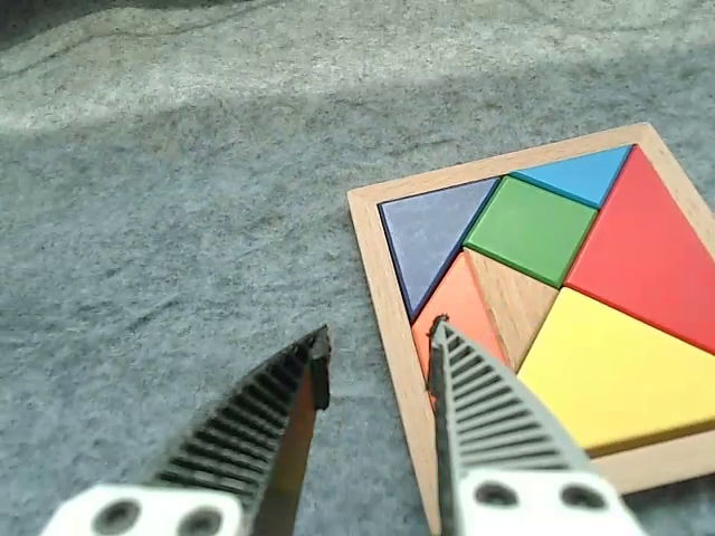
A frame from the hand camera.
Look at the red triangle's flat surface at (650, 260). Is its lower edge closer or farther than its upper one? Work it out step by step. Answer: Normal (right, down, forward): (-0.10, -0.50, -0.86)
Result: closer
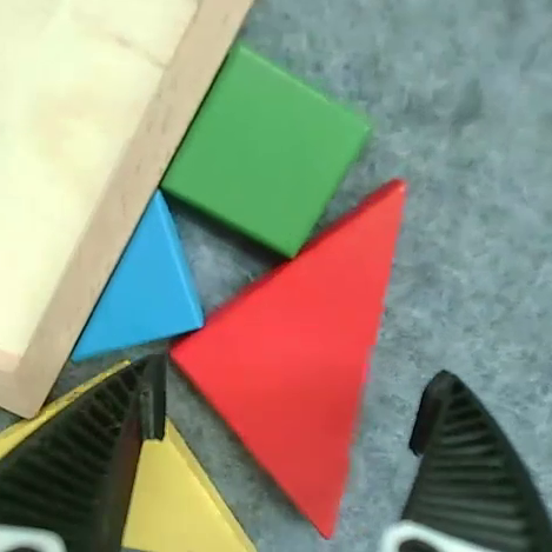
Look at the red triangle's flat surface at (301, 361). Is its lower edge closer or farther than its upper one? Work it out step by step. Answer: Normal (right, down, forward): (0.12, 0.25, -0.96)
Result: farther
